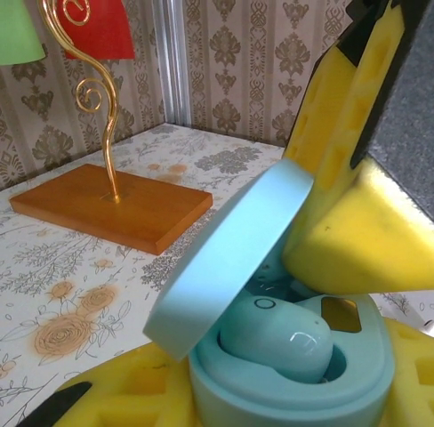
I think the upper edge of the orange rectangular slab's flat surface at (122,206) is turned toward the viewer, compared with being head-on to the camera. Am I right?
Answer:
no
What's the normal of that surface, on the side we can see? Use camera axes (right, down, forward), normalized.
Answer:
(-0.05, -0.83, -0.56)
